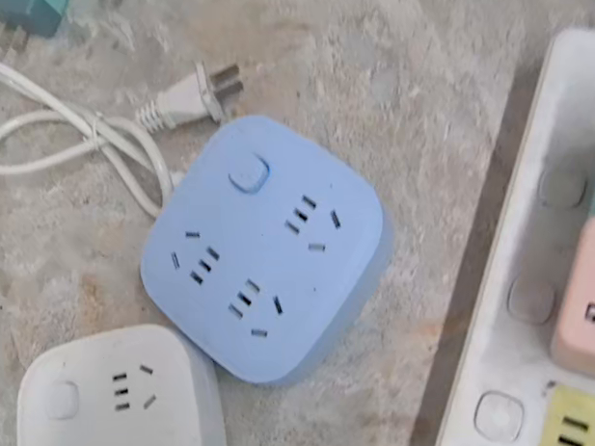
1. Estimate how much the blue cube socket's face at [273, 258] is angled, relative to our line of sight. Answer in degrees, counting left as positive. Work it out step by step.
Normal (right, down, forward): x=-0.31, y=-0.25, z=-0.92
Result: 20
